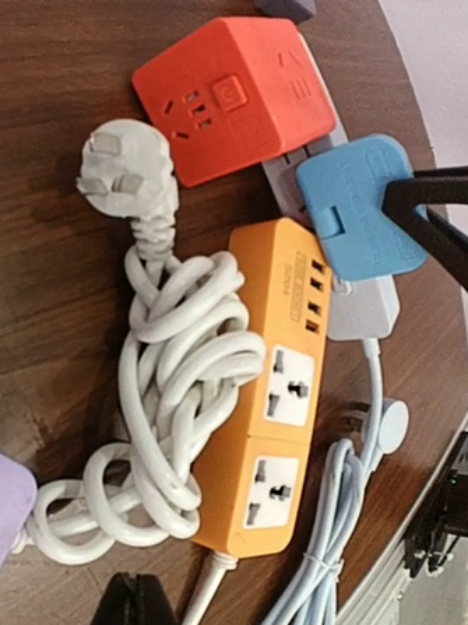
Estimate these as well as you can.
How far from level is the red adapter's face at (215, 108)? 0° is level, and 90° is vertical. 81 degrees
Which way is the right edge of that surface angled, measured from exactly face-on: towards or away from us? towards us
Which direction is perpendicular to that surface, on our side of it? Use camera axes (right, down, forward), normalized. [-0.46, 0.46, -0.76]
